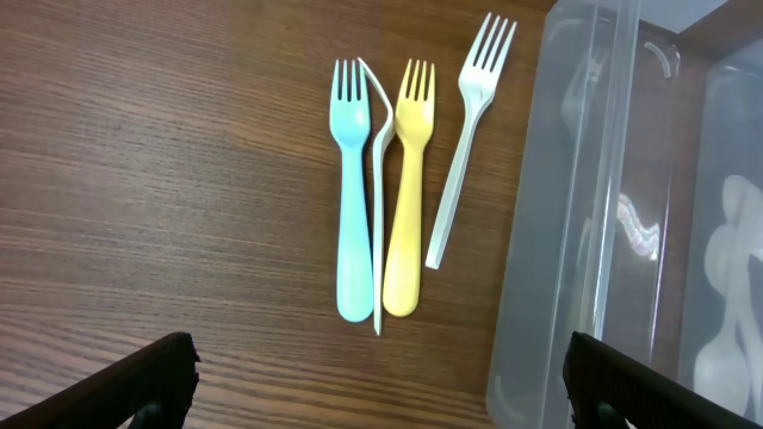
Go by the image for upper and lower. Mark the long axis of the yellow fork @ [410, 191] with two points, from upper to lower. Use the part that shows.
[420, 60] and [400, 316]
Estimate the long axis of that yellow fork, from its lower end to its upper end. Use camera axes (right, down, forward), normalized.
[0.09, -0.99, 0.14]
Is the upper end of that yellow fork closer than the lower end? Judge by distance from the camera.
No
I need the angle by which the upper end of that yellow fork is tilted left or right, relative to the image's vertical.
4° right
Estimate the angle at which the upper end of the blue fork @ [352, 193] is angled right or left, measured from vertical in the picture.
2° left
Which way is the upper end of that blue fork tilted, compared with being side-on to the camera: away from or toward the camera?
Away
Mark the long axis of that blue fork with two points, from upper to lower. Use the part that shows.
[348, 60] and [357, 321]
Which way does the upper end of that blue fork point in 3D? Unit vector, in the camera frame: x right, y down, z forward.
[-0.04, -0.99, 0.11]
